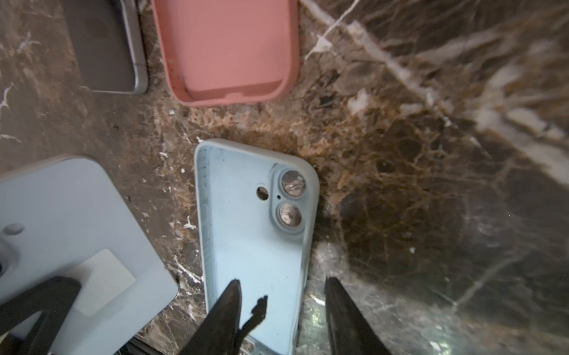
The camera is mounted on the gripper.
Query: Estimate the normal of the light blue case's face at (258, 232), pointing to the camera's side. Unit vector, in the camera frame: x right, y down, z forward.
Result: x=-0.41, y=0.32, z=-0.86
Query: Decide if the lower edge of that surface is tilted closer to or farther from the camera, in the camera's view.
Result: Farther from the camera
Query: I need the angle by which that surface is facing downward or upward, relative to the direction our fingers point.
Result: Upward by 7 degrees
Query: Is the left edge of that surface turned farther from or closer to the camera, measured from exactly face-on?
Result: Farther from the camera
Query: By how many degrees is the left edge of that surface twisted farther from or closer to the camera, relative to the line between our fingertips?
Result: Farther from the camera by 25 degrees
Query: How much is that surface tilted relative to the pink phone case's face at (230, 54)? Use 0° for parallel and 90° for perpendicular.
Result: 2 degrees
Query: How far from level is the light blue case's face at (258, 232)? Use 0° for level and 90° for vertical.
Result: 2 degrees
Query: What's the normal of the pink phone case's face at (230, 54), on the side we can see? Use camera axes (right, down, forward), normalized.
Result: x=-0.43, y=0.32, z=-0.84
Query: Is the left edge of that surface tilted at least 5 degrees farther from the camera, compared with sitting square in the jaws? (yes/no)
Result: Yes
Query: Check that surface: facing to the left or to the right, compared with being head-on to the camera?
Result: To the left
